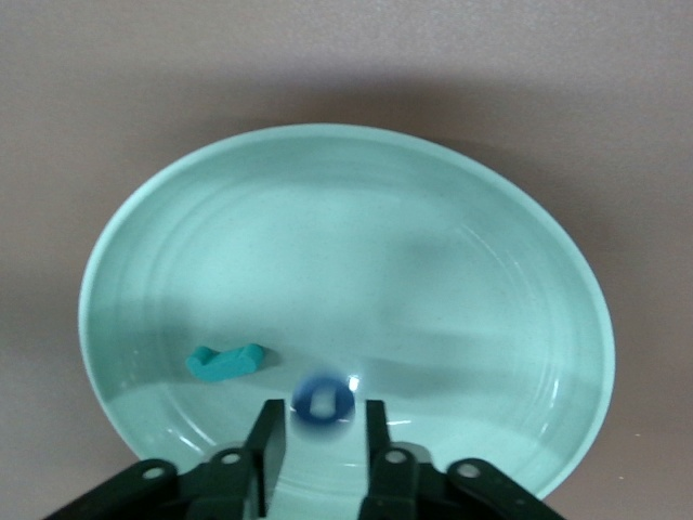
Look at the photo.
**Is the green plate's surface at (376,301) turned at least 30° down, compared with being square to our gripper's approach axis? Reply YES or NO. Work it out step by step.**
Normal (right, down, forward): [-0.11, 0.43, -0.90]
Fingers: [0.01, -0.08, 1.00]
Result: NO

